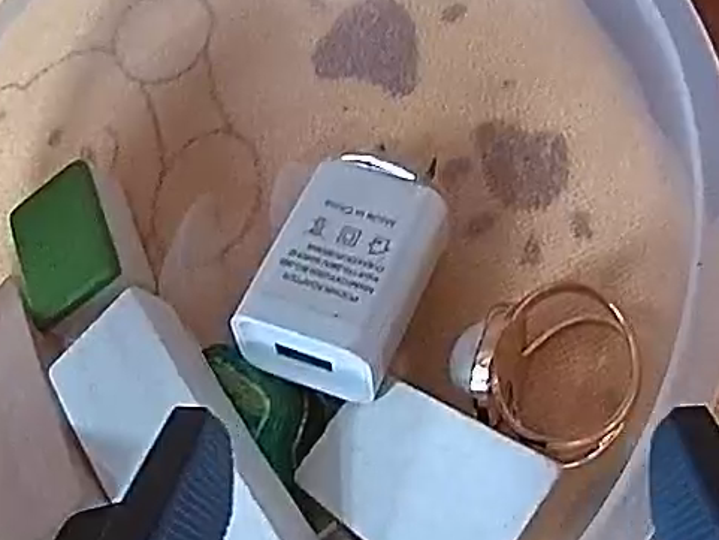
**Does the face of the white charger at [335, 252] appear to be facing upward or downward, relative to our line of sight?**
upward

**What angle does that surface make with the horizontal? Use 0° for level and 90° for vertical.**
23°

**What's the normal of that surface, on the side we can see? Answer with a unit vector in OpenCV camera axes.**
[-0.07, -0.51, -0.85]

